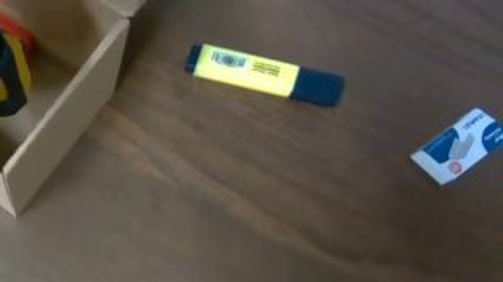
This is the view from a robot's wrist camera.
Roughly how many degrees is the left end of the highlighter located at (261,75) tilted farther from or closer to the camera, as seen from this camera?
8° closer to the camera
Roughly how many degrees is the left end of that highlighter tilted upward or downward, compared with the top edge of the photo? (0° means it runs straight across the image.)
13° upward
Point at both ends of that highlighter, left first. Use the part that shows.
(188,57) and (342,94)
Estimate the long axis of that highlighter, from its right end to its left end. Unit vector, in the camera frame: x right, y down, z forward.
[-0.94, -0.32, -0.16]
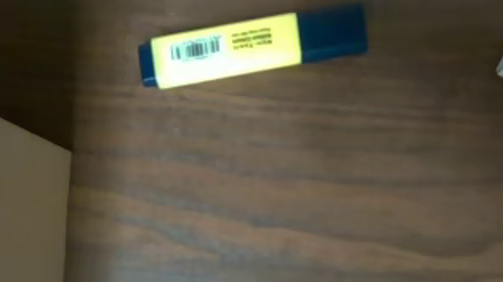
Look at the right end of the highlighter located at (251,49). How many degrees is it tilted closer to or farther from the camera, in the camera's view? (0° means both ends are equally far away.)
0°
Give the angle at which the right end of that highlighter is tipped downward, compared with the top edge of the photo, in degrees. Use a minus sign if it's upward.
-8
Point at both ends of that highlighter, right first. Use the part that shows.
(367,32) and (140,66)
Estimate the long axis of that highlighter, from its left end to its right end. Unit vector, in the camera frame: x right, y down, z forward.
[0.99, -0.11, -0.02]
